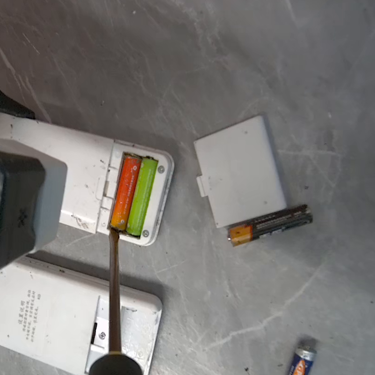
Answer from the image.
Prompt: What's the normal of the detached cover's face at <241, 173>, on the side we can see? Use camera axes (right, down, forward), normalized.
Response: x=-0.14, y=-0.04, z=-0.99

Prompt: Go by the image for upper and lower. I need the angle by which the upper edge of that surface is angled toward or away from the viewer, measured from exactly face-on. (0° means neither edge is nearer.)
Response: away from the viewer by 4°

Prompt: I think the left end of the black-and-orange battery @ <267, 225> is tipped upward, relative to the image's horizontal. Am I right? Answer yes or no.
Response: no

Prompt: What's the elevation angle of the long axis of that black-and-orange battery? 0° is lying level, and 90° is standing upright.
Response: 0°

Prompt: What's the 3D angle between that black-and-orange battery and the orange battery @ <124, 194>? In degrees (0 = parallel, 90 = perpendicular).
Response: 57°

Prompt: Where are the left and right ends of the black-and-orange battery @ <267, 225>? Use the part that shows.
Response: <228, 237> and <310, 211>

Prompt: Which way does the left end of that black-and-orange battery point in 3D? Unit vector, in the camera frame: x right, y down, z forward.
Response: x=-0.95, y=0.32, z=0.04

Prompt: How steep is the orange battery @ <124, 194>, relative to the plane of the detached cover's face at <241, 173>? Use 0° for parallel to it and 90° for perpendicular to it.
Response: 2°

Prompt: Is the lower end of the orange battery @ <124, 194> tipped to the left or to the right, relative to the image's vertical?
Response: to the left

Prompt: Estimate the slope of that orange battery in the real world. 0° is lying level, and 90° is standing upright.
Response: 0°

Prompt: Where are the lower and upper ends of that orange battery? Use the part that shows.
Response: <116, 231> and <133, 155>

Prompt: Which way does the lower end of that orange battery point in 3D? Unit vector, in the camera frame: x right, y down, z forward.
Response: x=-0.24, y=0.97, z=-0.03

